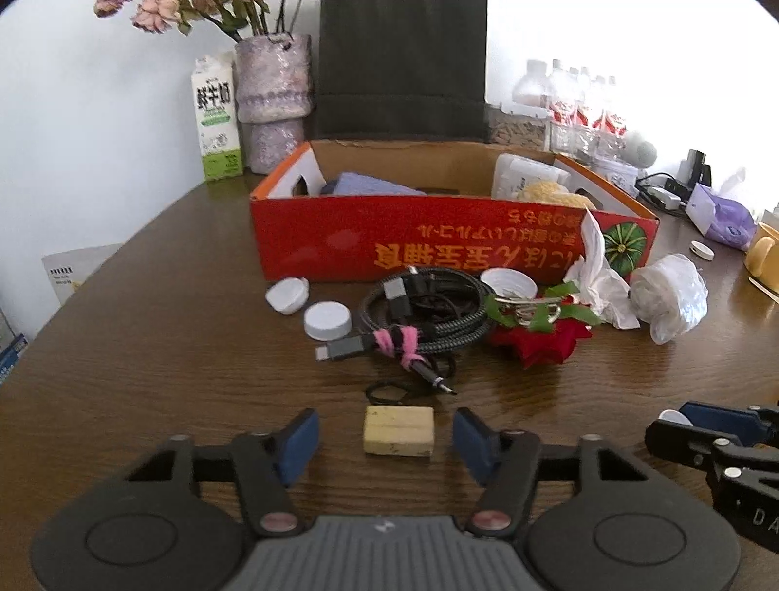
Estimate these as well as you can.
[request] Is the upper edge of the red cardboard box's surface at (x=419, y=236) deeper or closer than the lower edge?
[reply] closer
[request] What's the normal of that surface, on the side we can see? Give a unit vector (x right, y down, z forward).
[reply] [0.02, 0.60, -0.80]
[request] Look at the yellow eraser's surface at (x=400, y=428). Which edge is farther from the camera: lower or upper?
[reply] the upper edge
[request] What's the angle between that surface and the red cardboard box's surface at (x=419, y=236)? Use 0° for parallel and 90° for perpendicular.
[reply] 90°
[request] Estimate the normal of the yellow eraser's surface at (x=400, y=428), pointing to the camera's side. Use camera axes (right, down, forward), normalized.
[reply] [-0.01, -0.80, -0.60]
